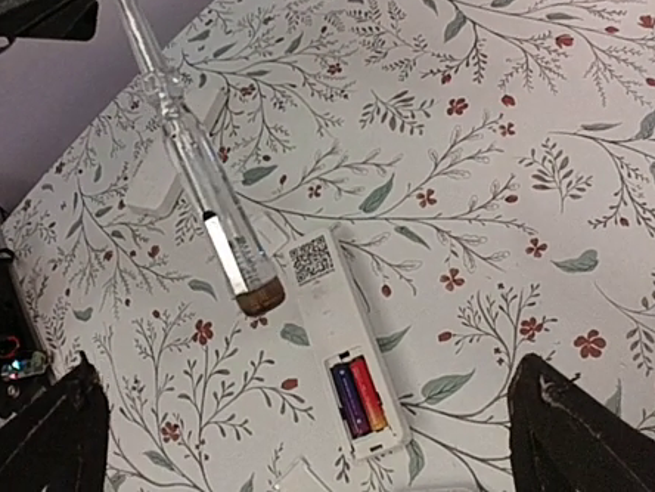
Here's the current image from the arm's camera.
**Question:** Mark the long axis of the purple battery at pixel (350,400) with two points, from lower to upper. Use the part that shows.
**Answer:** (362,436) and (338,364)

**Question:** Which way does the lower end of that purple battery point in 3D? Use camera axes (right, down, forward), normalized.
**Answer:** (0.28, 0.79, -0.54)

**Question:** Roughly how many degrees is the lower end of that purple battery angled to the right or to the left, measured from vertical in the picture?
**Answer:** Right by 19°

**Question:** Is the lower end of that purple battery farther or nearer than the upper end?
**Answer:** Nearer

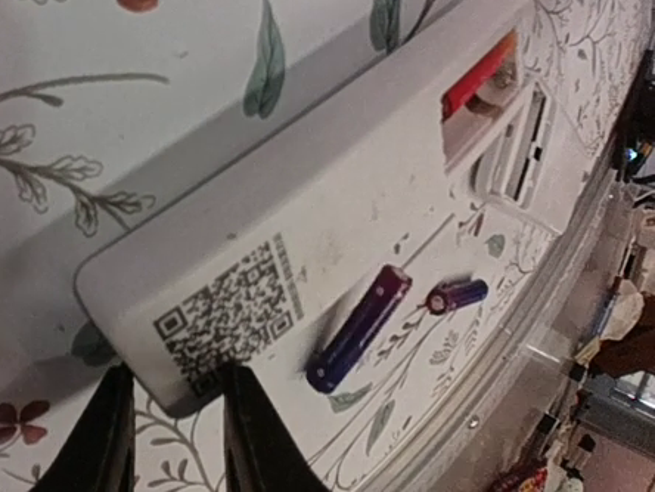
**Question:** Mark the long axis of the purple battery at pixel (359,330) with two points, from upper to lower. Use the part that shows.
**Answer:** (401,269) and (315,388)

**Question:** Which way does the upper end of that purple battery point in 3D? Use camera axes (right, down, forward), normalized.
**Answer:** (0.53, -0.83, -0.19)

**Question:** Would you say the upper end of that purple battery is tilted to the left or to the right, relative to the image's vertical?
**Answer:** Right

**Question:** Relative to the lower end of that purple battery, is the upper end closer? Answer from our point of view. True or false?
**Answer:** True

